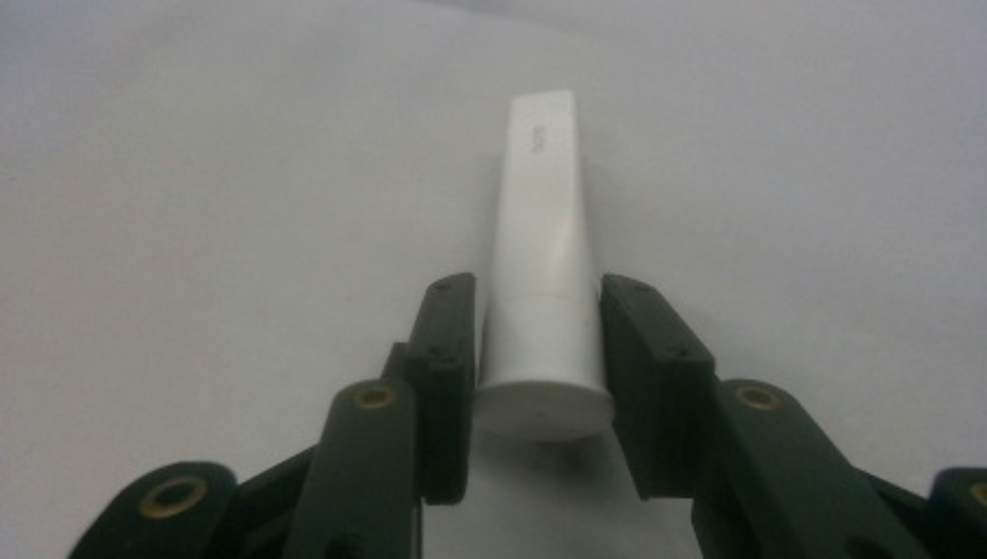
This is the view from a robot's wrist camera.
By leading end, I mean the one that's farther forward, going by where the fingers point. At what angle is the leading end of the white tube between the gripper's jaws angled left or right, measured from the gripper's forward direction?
right by 5°
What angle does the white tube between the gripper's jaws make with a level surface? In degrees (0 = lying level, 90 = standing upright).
5°
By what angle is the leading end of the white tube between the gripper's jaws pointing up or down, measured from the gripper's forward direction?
up by 37°
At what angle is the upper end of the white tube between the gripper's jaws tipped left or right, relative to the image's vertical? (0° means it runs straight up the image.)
right by 1°
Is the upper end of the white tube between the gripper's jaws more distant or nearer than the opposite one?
more distant
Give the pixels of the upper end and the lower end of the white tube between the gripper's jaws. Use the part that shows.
(544,92) and (540,439)
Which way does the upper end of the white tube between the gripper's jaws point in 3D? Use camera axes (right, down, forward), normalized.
x=0.07, y=-0.81, z=0.58
